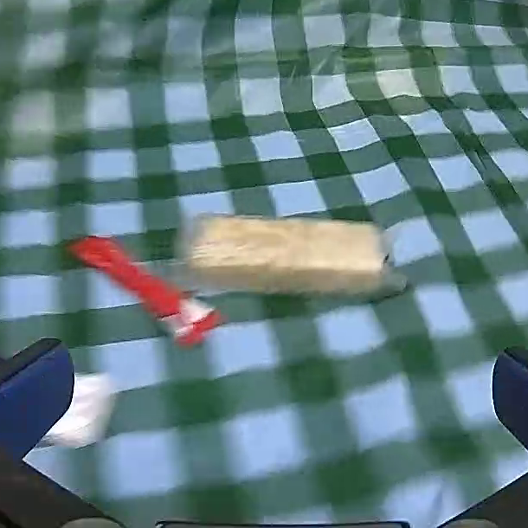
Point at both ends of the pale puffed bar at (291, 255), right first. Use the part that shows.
(396, 263) and (185, 247)

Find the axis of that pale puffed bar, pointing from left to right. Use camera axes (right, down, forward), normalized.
x=1.00, y=0.08, z=0.00

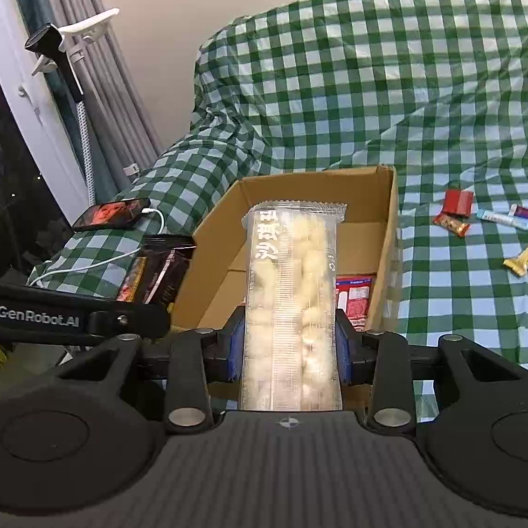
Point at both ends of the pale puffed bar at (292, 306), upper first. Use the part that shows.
(298, 200) and (285, 412)

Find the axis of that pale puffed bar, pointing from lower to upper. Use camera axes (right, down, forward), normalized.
x=0.10, y=-0.86, z=0.50

